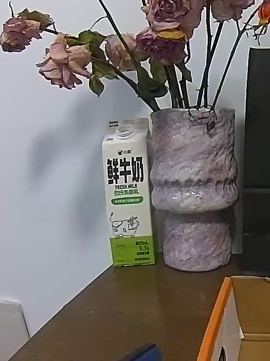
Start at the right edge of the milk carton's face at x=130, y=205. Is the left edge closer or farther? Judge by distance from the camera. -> farther
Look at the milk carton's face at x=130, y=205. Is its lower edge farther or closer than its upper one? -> farther
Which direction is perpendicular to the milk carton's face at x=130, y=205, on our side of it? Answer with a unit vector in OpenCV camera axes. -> x=-0.19, y=0.12, z=-0.98
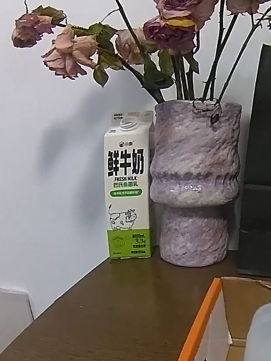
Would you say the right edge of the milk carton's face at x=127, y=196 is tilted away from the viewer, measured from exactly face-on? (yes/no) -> no
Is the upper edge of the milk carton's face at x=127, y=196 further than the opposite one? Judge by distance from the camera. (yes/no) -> no
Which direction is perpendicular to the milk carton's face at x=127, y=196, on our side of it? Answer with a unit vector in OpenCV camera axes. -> x=-0.22, y=0.11, z=-0.97
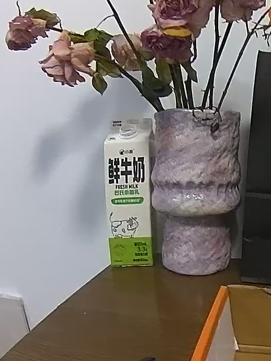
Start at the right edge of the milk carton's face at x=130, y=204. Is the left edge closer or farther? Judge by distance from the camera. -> farther
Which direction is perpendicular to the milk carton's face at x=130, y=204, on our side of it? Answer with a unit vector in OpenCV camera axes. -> x=-0.21, y=0.10, z=-0.97
